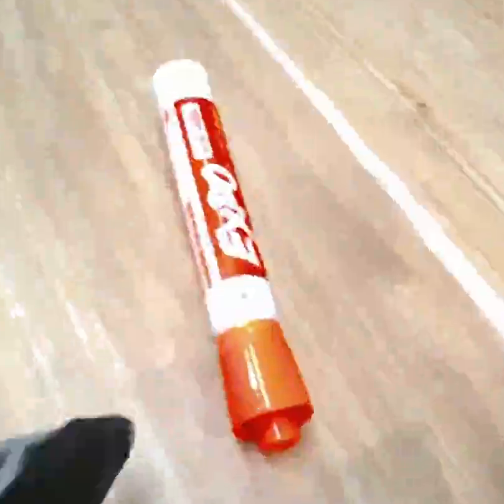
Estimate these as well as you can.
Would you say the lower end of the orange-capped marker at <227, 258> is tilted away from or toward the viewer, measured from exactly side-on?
toward
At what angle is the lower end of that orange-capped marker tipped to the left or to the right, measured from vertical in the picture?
16° right
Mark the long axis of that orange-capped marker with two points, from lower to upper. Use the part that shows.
<283, 450> and <173, 60>
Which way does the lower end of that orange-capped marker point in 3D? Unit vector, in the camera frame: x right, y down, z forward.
(0.25, 0.80, -0.54)
